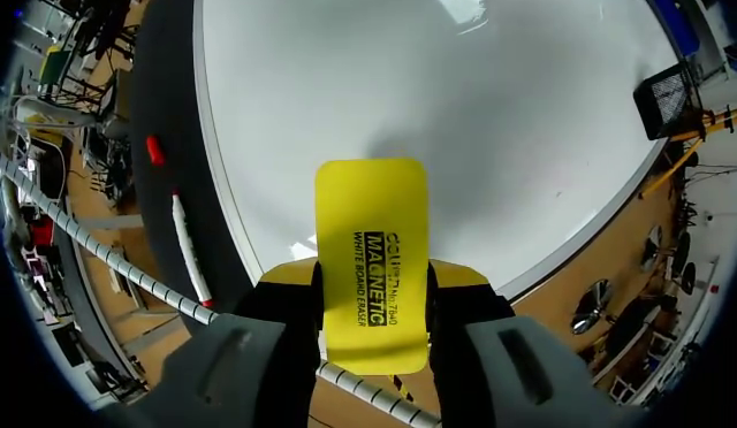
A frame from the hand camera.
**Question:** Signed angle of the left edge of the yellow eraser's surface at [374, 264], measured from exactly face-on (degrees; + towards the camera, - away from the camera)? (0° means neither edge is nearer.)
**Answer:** 0

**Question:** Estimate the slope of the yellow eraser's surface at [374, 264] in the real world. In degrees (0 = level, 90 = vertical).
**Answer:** 7 deg.

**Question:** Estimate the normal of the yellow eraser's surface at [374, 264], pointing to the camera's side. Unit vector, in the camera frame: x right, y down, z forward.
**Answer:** [-0.03, 0.02, -1.00]

